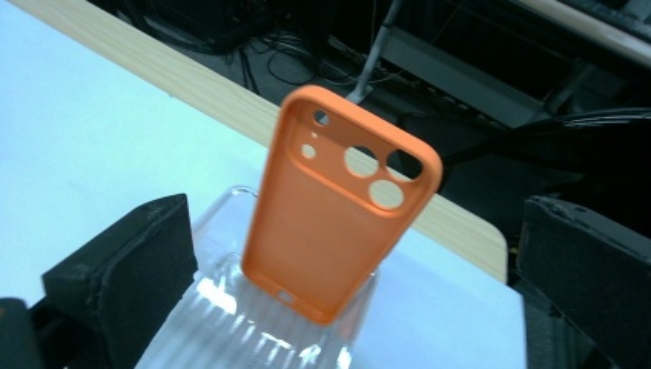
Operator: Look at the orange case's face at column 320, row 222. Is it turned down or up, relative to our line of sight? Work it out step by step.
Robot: Normal (right, down, forward): x=-0.37, y=0.53, z=-0.77
Result: Down.
